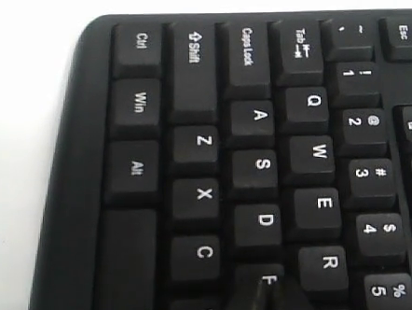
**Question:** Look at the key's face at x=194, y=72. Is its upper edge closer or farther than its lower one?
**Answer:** Farther.

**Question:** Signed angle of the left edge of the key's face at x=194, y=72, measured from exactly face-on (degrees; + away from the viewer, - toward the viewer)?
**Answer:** 6

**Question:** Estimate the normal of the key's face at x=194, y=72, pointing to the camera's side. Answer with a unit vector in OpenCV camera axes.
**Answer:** [-0.07, -0.45, -0.89]

